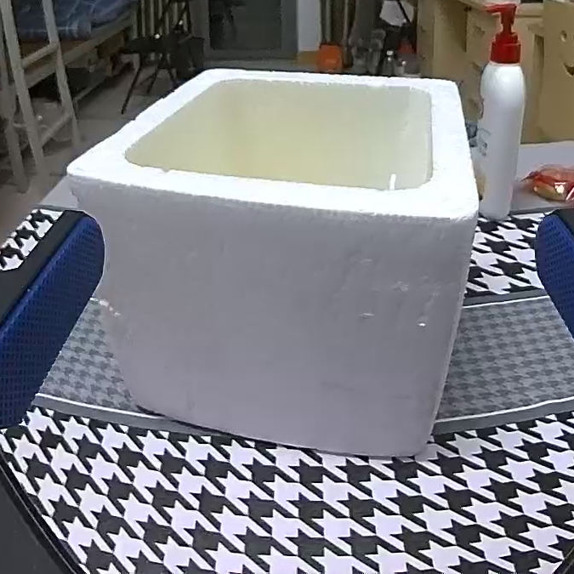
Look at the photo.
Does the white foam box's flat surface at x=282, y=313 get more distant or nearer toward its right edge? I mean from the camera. Nearer.
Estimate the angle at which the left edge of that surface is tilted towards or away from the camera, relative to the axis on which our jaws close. Away by 12°.
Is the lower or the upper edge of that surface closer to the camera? Upper.
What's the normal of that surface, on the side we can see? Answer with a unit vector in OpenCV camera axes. x=-0.25, y=0.61, z=-0.76
